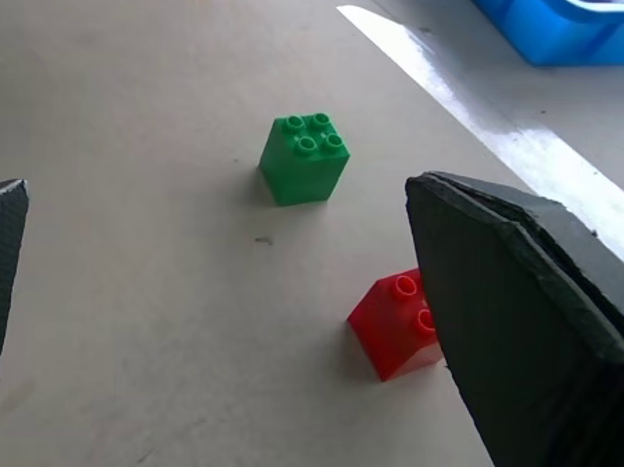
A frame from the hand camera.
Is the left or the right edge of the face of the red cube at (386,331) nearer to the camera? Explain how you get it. Normal (right, down, forward): (-0.79, 0.16, -0.59)
Result: right
